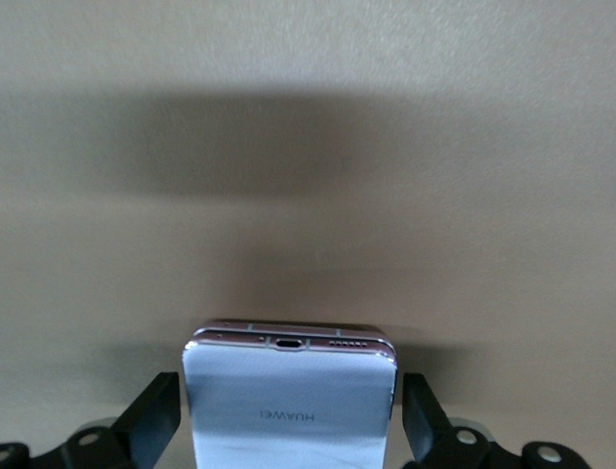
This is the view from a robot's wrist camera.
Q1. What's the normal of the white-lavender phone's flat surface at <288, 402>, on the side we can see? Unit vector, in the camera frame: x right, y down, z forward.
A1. [-0.04, 0.34, -0.94]

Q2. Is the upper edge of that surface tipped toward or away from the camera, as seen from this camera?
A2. toward the camera

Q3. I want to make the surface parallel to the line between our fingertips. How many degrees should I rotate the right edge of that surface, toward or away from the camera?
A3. turn it 1 degree away from the camera

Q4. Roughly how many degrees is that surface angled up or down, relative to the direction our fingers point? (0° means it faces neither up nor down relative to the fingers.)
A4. 16 degrees down

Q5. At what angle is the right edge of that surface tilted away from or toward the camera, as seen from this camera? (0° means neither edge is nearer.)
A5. 6 degrees toward the camera

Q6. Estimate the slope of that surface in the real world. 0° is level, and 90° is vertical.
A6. 2 degrees

